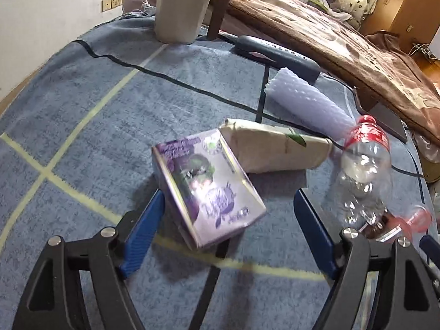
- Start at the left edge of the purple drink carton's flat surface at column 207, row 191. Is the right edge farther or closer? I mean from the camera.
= Farther.
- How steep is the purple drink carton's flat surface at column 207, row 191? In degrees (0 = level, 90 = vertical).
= 2°.
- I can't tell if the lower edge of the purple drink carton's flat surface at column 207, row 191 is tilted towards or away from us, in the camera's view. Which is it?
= Towards us.
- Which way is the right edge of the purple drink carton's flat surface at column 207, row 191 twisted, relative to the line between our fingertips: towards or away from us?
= Away from us.
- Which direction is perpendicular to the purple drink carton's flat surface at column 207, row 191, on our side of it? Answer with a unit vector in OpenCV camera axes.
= x=0.23, y=-0.48, z=-0.85
